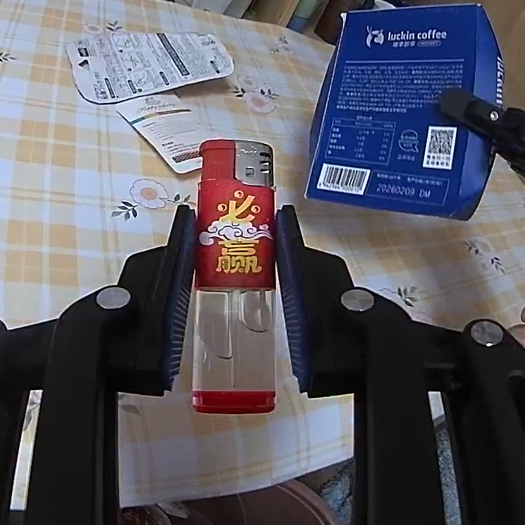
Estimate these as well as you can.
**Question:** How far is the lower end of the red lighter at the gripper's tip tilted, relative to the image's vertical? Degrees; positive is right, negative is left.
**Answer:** 1

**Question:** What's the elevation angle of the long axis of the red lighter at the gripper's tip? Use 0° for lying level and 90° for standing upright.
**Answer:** 21°.

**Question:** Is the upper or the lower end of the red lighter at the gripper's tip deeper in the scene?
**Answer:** Upper.

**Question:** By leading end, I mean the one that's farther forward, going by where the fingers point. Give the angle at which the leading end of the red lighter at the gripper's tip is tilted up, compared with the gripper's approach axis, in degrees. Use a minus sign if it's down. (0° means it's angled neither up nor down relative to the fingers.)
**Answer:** 43

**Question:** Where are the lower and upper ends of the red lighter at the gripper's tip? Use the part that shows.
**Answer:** (237, 413) and (233, 140)

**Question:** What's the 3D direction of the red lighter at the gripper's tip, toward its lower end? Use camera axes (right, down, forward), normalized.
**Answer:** x=0.04, y=0.98, z=-0.18

